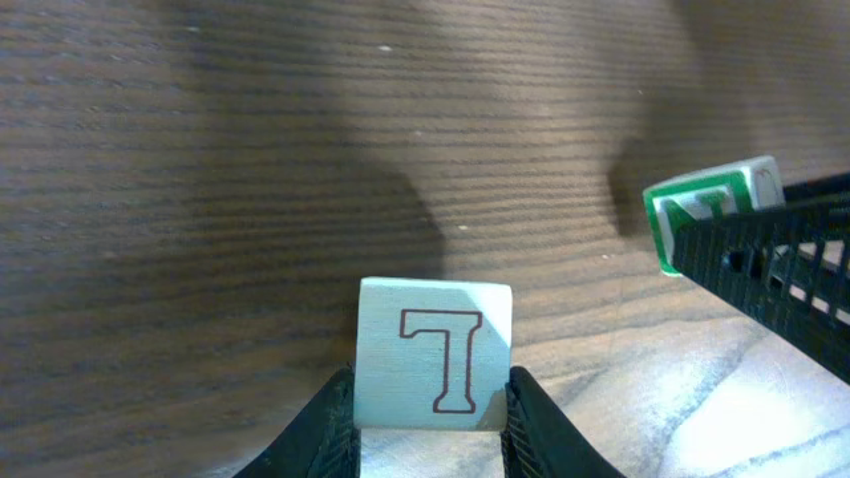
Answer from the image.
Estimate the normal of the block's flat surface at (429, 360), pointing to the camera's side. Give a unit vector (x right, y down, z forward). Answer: [0.03, -0.10, -0.99]
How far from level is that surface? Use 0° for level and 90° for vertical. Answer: 22°
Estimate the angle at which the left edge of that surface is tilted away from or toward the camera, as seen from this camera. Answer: 3° toward the camera
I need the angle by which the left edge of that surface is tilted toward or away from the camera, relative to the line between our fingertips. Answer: 2° toward the camera
